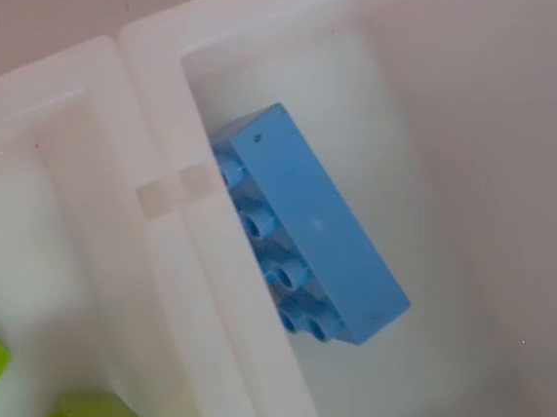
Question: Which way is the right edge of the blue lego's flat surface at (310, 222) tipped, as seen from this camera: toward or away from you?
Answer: Away

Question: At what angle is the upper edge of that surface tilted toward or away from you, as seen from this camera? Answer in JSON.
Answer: {"direction": "away", "degrees": 2}

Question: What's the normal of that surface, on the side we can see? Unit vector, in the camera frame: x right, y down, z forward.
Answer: x=0.44, y=-0.04, z=-0.90

